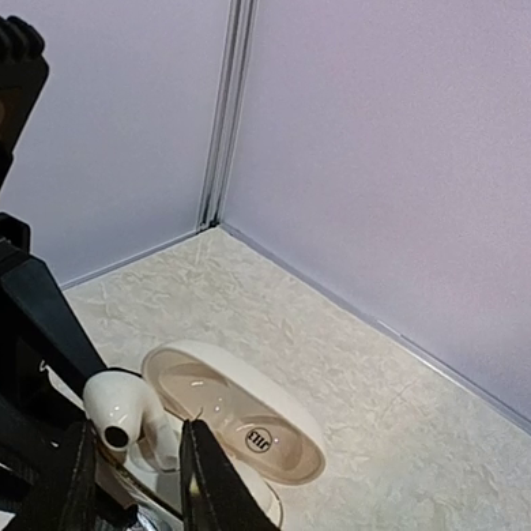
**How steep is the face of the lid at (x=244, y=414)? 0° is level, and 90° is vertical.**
82 degrees

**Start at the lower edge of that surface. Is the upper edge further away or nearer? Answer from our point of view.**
Nearer

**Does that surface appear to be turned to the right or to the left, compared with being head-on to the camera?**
To the left

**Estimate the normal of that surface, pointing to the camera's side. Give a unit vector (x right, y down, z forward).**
[-0.28, 0.37, -0.89]

